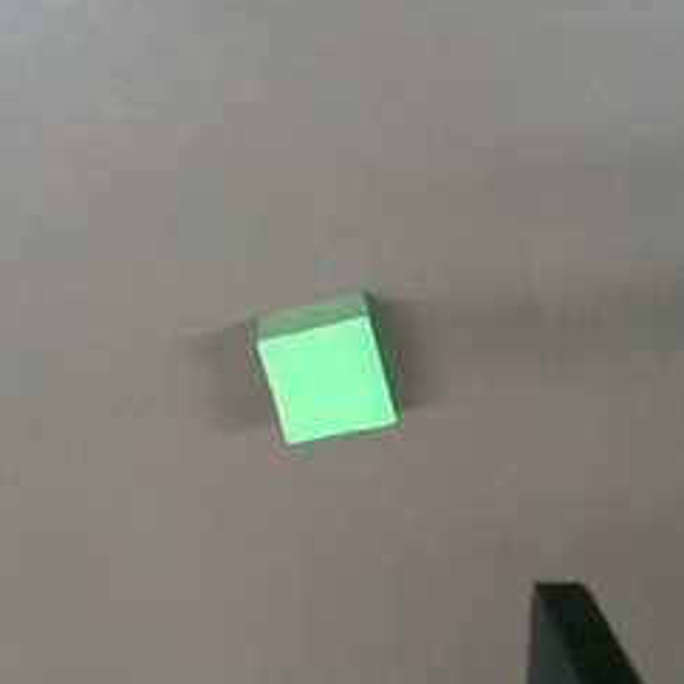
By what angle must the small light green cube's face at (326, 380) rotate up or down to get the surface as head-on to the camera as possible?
Turn it 17 degrees up
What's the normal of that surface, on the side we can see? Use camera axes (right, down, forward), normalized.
[0.05, 0.26, -0.96]
